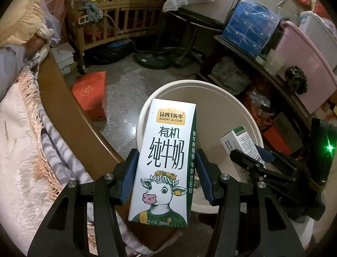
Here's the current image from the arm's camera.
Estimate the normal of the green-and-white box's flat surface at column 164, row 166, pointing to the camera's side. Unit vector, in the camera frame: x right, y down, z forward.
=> x=0.01, y=-0.41, z=-0.91
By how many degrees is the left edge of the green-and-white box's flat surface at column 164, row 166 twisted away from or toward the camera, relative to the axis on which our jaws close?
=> 1° away from the camera
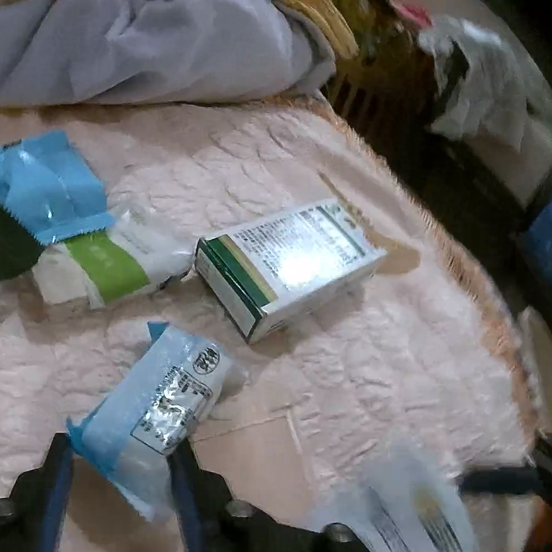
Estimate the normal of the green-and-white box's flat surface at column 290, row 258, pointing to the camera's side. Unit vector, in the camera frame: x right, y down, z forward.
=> x=0.32, y=-0.60, z=-0.73
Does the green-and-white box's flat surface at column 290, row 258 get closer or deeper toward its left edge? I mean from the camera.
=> Closer
